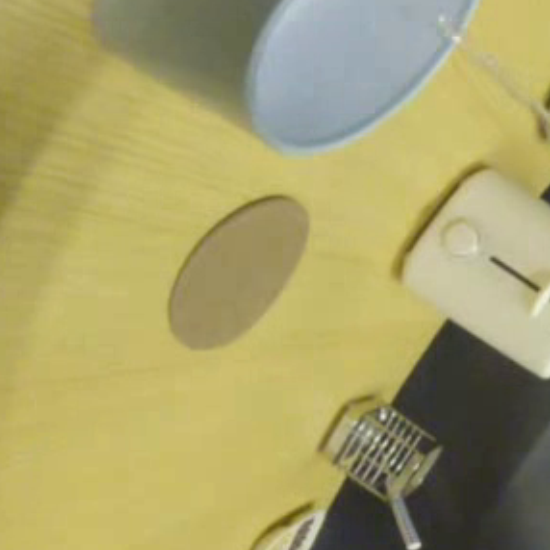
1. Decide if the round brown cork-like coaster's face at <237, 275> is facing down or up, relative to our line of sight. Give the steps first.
Normal (right, down, forward): x=0.67, y=0.54, z=-0.51
Result: Down.
